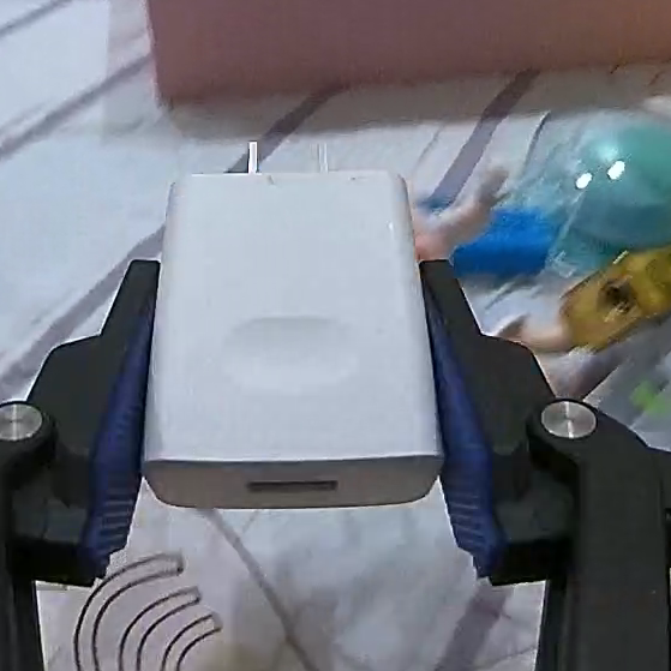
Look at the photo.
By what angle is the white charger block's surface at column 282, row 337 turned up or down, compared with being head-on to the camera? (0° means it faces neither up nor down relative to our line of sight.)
up by 32°
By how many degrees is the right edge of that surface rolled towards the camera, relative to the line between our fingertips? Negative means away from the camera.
3
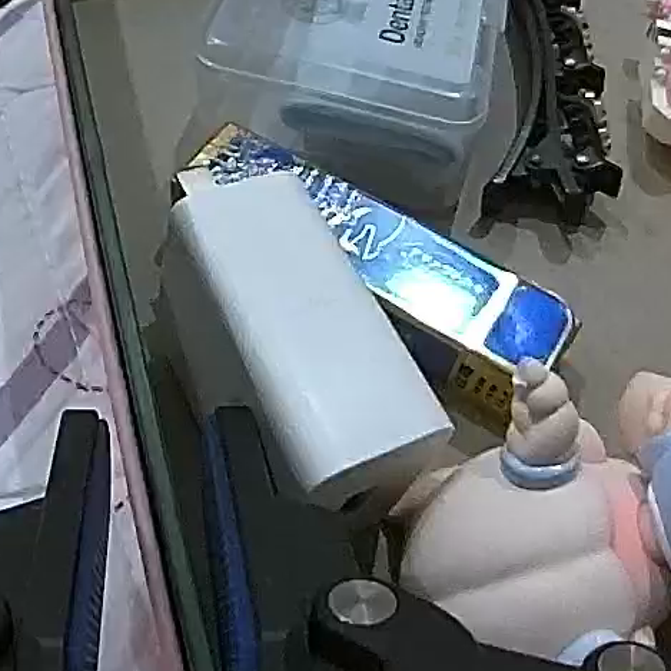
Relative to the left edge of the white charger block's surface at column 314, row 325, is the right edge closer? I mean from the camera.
no
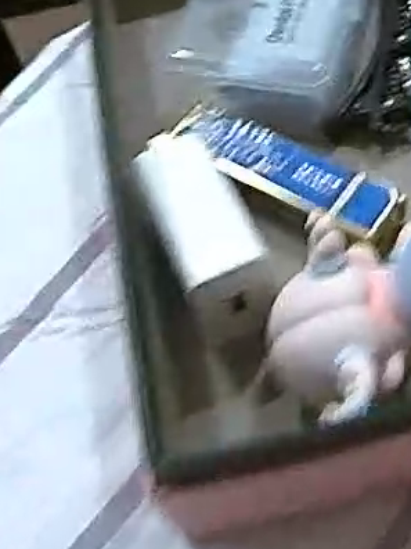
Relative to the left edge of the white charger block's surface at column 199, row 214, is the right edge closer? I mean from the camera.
yes
